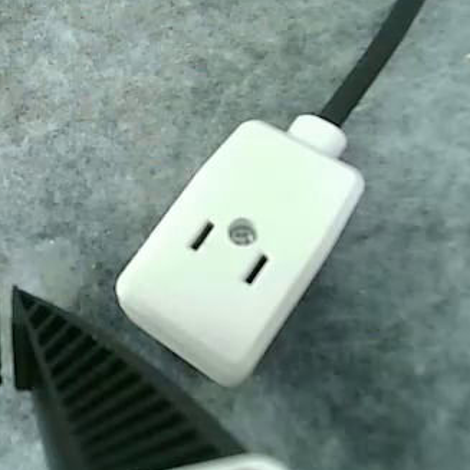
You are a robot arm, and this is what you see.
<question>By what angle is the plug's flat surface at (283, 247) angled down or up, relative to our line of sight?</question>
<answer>Up by 13 deg.</answer>
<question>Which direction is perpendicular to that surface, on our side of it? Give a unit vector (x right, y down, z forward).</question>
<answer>x=0.05, y=-0.24, z=-0.97</answer>
